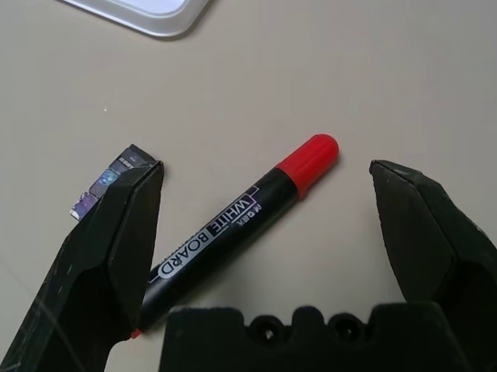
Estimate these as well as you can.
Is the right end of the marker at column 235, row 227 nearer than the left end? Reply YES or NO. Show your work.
Ends: right column 334, row 140; left column 124, row 323
Axis, left to right (right, down, forward): (0.74, -0.62, 0.25)
Result: NO
